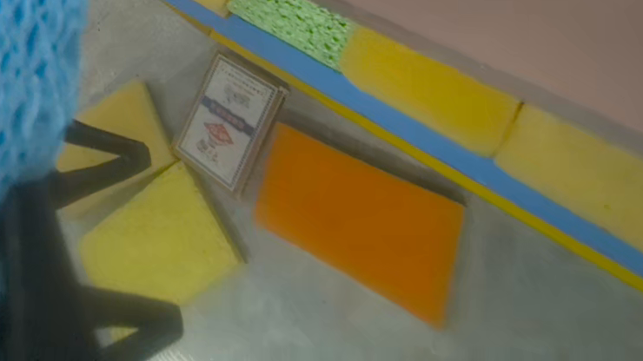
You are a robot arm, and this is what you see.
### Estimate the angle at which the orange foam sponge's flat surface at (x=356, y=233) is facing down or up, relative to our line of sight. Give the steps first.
Normal (right, down, forward): [-0.21, -0.06, -0.98]
Result: 0°

